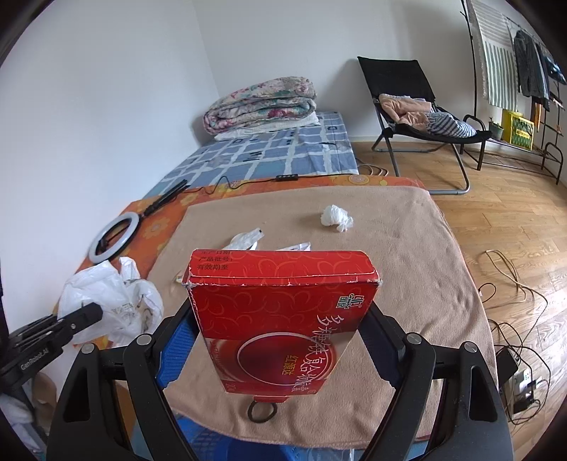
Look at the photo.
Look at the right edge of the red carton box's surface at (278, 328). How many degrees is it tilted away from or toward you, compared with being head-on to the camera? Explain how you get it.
Normal (right, down, forward): x=0.08, y=0.44, z=-0.90
Result: 6 degrees away

